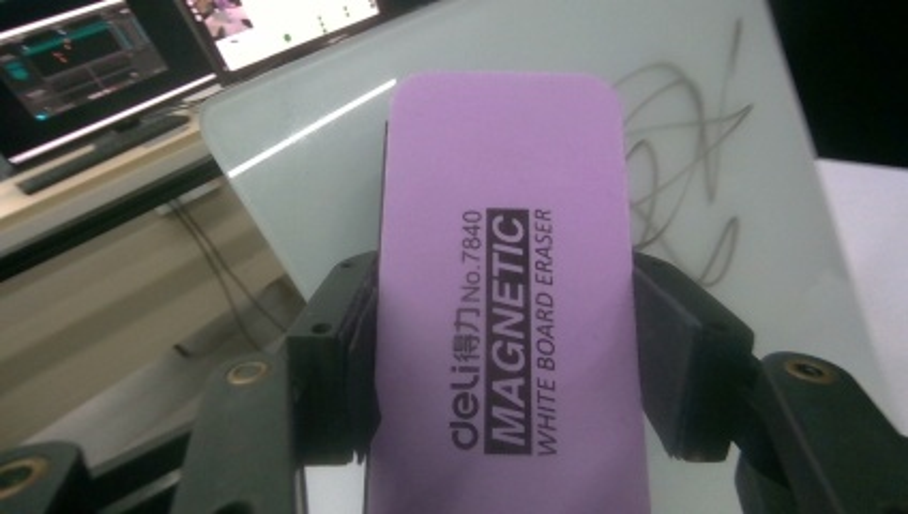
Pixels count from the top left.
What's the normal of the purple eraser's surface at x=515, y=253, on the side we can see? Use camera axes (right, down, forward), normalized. [0.02, -0.05, -1.00]
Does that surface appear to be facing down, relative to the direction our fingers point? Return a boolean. False
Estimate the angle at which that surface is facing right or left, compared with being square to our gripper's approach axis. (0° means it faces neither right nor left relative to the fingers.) Right by 1 degree.
